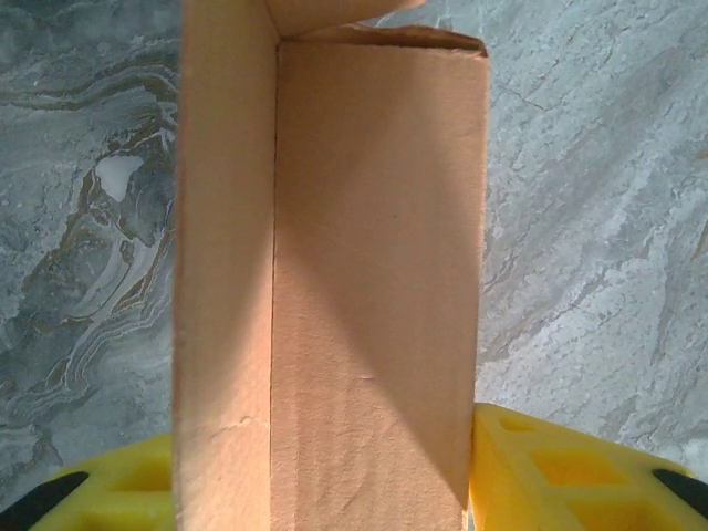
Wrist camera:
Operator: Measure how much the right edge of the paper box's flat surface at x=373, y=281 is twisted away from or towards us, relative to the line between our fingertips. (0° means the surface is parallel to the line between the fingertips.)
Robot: 0 degrees
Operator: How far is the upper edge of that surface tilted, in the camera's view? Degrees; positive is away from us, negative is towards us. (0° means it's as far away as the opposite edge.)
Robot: -5
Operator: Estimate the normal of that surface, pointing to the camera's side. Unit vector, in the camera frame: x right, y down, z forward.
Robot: x=-0.02, y=0.05, z=-1.00
